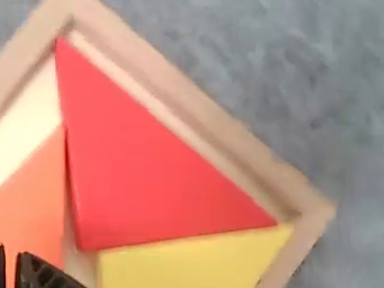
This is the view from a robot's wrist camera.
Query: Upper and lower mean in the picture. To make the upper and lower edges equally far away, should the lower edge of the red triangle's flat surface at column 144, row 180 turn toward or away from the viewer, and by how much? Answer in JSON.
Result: {"turn": "away", "degrees": 3}
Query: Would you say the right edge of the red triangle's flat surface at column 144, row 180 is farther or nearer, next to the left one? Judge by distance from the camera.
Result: Farther.
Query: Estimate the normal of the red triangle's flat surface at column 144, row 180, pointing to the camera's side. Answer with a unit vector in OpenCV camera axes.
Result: [0.39, -0.12, -0.91]
